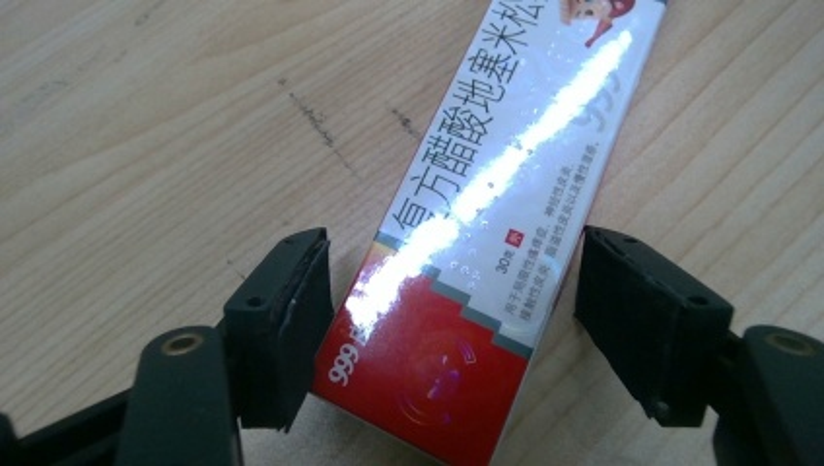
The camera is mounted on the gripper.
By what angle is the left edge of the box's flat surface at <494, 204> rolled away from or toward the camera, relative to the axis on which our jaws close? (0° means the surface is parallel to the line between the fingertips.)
4° away
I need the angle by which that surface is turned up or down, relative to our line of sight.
19° up
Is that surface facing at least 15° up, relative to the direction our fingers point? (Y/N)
Y
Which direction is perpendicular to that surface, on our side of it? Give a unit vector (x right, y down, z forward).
x=-0.07, y=-0.27, z=-0.96
